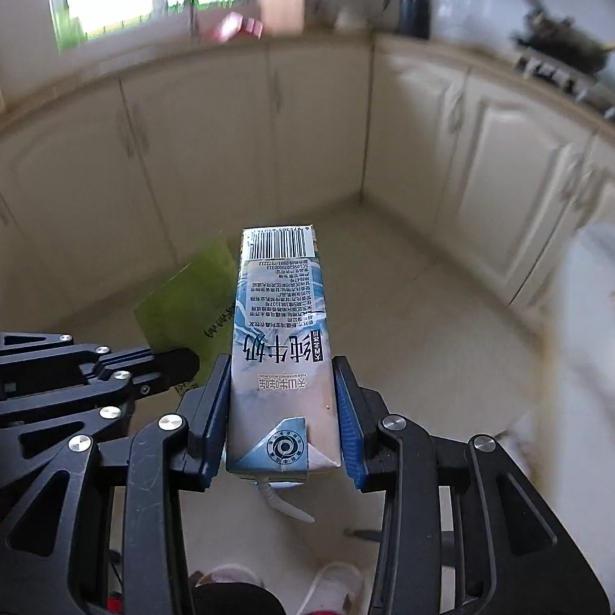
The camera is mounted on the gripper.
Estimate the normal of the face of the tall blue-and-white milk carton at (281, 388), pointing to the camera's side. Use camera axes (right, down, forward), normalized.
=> (0.00, -0.57, -0.82)
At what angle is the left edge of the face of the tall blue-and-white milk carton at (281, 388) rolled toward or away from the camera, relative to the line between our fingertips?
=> 5 degrees away from the camera.
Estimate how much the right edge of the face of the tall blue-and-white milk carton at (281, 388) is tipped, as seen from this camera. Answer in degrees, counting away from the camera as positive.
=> -4
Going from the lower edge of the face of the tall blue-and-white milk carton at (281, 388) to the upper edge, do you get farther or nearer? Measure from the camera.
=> Farther.
